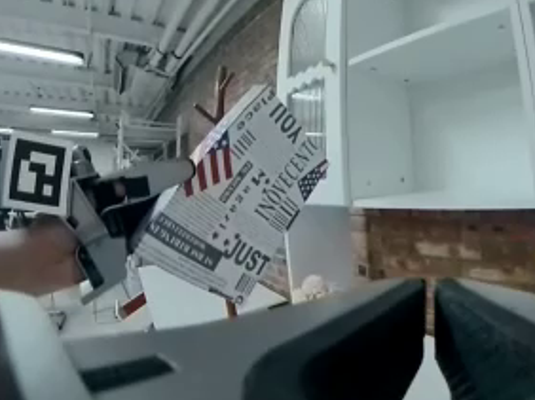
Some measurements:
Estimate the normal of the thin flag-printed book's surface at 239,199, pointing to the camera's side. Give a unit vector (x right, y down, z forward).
(0.47, 0.17, -0.87)

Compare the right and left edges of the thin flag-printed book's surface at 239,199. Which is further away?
Right

